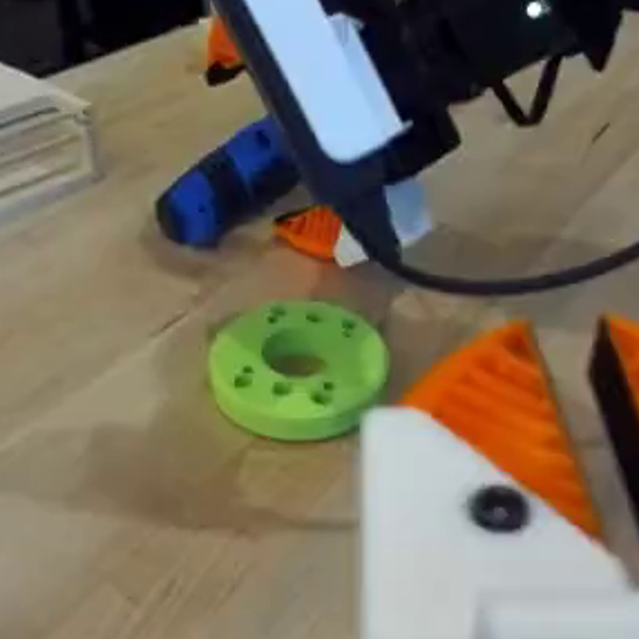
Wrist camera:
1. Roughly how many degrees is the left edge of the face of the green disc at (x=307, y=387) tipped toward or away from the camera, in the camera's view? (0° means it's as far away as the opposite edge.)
toward the camera by 2°
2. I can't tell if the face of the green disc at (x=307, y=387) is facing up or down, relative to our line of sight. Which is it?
up
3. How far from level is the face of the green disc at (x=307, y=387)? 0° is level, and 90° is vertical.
1°
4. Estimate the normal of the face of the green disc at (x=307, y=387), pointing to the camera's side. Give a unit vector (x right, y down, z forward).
[0.03, -0.78, -0.63]
